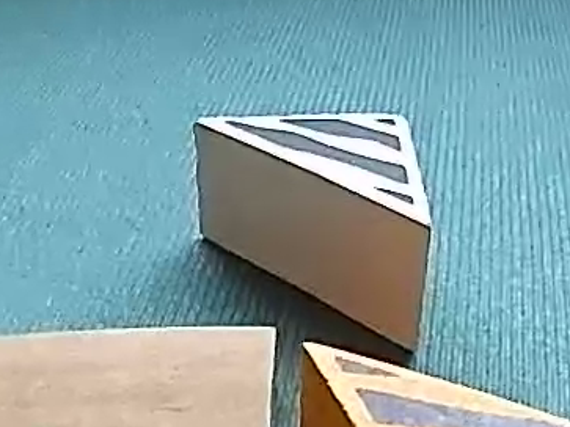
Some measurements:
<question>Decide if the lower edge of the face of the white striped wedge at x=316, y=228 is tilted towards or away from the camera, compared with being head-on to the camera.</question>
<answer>away</answer>
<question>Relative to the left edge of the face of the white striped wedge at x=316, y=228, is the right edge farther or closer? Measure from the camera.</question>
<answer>closer</answer>
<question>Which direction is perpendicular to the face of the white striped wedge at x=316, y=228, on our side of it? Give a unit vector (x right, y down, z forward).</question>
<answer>[-0.69, 0.39, -0.61]</answer>
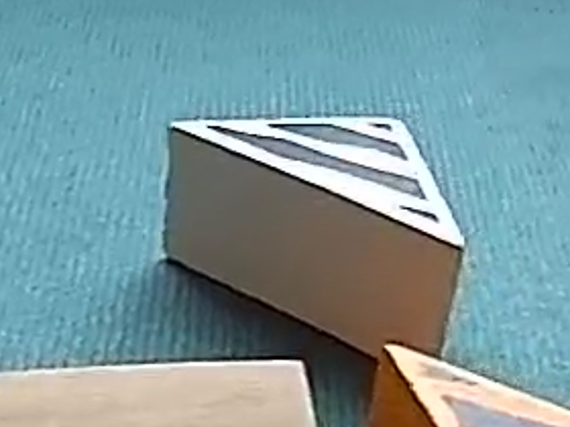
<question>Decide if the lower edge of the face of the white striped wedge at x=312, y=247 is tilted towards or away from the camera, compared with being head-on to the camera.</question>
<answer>away</answer>
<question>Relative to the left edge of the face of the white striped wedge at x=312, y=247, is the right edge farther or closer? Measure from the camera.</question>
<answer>closer</answer>
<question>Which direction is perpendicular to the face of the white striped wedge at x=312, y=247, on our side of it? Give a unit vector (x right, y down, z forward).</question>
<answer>[-0.56, 0.41, -0.72]</answer>
